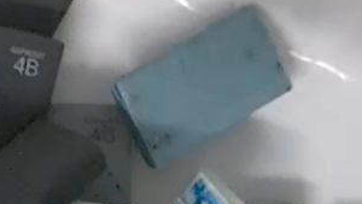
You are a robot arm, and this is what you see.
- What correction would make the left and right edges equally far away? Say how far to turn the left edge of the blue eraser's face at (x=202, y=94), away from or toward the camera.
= turn it 13° away from the camera
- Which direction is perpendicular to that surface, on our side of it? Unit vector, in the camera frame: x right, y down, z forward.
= [0.19, -0.01, -0.98]
